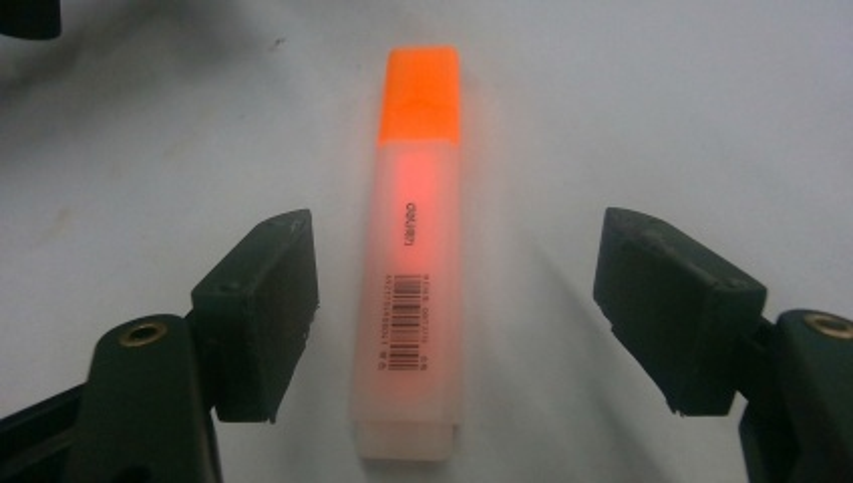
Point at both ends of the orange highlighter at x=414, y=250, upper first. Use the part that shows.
x=421, y=46 and x=407, y=459
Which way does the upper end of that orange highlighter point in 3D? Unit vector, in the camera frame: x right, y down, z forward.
[0.02, -0.89, 0.46]
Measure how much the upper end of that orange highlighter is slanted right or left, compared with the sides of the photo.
2° right
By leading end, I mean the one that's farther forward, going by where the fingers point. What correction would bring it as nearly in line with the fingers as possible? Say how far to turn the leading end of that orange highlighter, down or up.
turn it 45° down
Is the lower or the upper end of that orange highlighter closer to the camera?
lower
